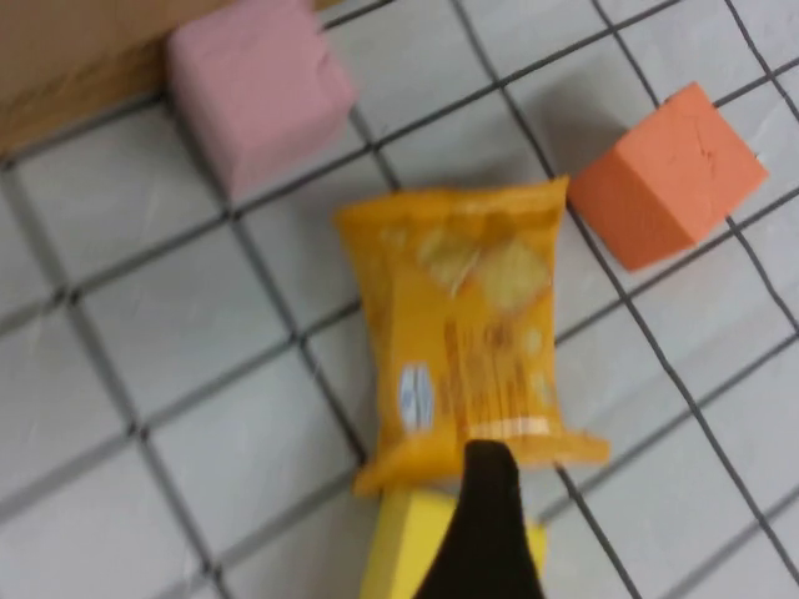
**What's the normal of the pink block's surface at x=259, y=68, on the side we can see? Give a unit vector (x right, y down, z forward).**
(0.23, -0.21, -0.95)

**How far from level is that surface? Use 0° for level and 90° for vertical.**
2 deg

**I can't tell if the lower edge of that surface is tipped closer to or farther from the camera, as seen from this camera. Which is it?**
closer to the camera

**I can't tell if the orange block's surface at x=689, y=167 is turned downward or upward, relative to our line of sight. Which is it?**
upward

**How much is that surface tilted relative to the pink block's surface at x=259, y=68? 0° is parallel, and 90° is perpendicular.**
4 deg

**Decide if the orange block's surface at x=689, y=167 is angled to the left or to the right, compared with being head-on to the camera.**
to the right

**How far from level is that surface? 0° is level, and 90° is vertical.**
4 deg

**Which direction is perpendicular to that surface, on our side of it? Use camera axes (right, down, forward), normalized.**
(0.15, -0.23, -0.96)

